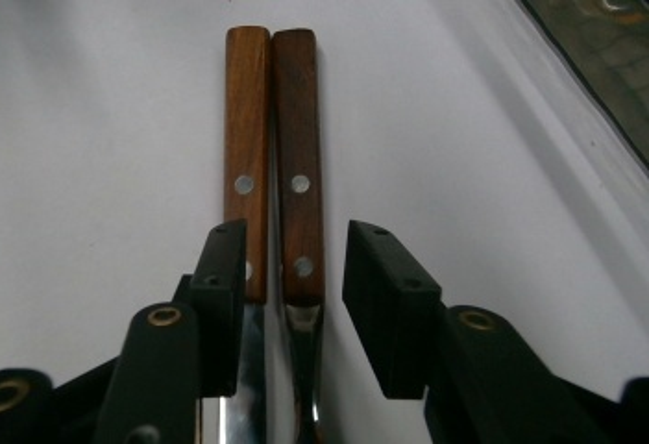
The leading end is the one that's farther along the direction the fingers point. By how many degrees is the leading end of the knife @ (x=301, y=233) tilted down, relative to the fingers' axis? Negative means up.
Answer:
-56
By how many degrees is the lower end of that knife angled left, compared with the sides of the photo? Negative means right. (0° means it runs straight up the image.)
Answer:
-2
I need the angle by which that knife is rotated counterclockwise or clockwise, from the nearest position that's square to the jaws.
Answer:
1 degree counterclockwise
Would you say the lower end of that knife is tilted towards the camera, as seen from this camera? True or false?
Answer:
true
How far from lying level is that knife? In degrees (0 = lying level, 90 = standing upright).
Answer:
1 degree
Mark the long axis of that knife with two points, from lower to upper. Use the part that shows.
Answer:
(x=308, y=443) and (x=293, y=29)
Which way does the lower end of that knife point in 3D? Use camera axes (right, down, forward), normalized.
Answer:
[0.05, 0.96, -0.27]
